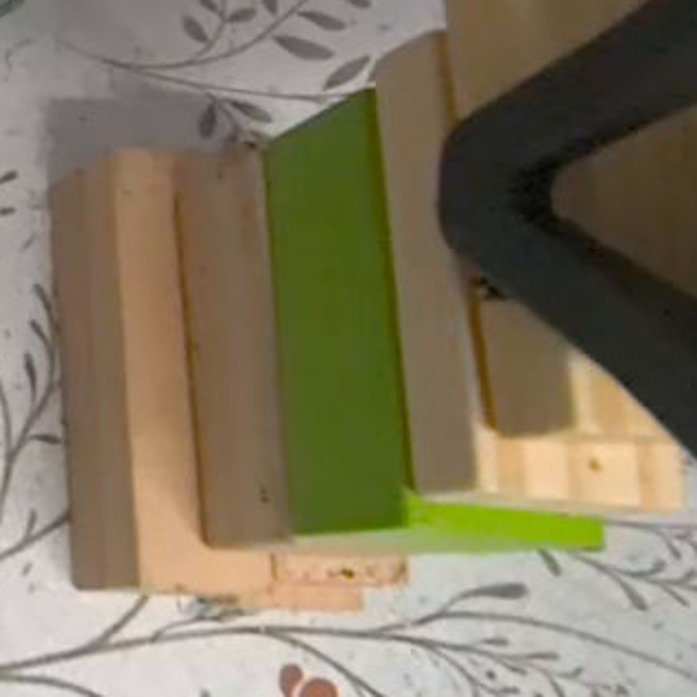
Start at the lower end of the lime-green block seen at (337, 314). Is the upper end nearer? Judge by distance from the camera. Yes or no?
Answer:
no
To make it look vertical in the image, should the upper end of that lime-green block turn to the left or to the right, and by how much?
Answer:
turn it 4 degrees to the right
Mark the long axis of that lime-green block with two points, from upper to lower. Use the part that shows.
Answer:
(322, 95) and (353, 541)
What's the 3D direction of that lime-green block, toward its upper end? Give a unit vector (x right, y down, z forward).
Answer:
[-0.04, -0.99, 0.13]
